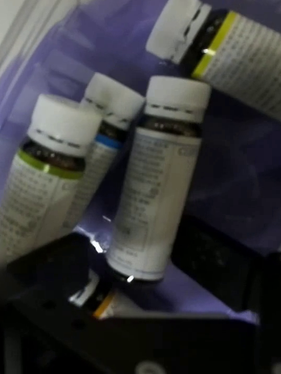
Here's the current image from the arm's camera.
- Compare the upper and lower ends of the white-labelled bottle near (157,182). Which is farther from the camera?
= lower
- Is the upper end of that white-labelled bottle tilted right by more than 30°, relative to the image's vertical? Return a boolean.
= false
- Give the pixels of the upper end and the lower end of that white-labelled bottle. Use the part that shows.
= (184,78) and (131,281)
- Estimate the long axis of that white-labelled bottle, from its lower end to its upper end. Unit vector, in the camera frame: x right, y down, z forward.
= [0.23, -0.94, -0.24]
